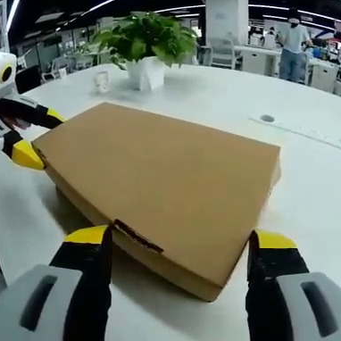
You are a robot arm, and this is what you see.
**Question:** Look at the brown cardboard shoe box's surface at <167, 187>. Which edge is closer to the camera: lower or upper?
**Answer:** lower

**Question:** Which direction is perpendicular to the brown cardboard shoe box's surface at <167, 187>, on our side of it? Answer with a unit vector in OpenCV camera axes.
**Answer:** x=-0.09, y=-0.73, z=-0.68

